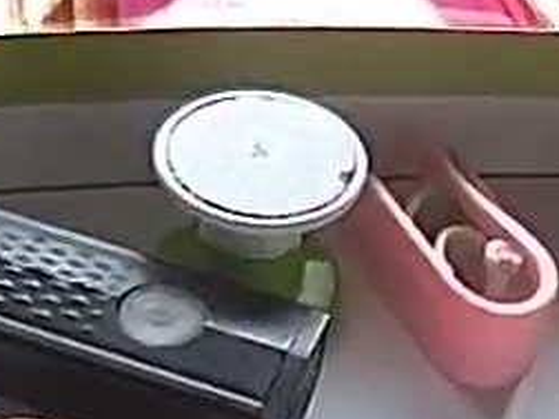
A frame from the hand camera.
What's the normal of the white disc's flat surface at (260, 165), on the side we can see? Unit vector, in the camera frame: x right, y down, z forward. x=0.11, y=-0.74, z=-0.66
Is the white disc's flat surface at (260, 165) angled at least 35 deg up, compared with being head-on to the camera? Yes.
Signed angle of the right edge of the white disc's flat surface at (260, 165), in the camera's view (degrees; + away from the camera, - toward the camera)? 9
